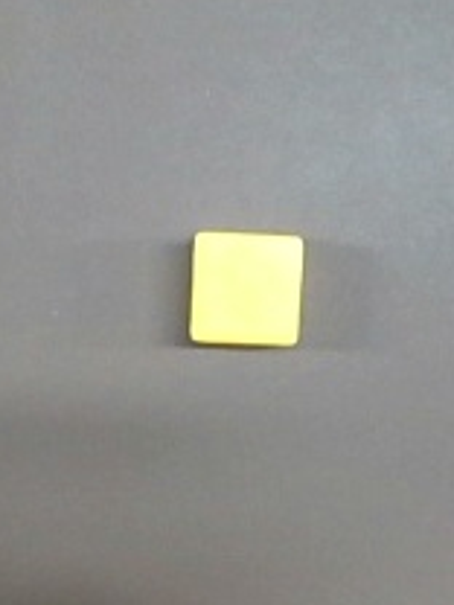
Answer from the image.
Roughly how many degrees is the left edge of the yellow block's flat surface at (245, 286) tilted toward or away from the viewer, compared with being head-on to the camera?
Away from the viewer by 5°.

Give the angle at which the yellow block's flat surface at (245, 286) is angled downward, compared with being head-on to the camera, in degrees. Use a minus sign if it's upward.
-1

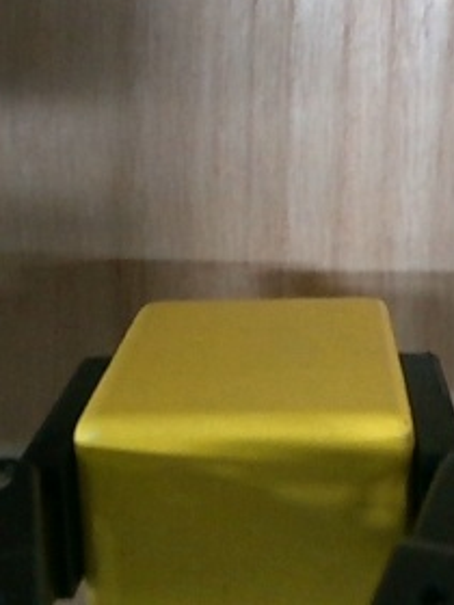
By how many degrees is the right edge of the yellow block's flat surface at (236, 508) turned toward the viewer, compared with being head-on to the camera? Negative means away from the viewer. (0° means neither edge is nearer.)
7

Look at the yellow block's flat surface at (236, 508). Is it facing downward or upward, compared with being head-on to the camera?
Downward.

